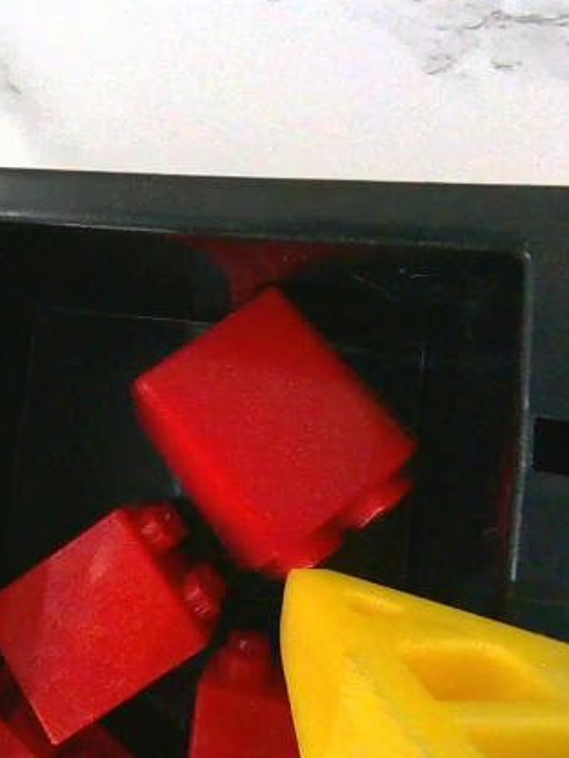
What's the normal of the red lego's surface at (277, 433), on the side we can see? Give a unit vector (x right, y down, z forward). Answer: [-0.04, -0.15, -0.99]
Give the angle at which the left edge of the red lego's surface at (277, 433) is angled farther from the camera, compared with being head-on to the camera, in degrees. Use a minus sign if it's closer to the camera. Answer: 3
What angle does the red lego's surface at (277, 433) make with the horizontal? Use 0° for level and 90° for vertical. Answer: 2 degrees
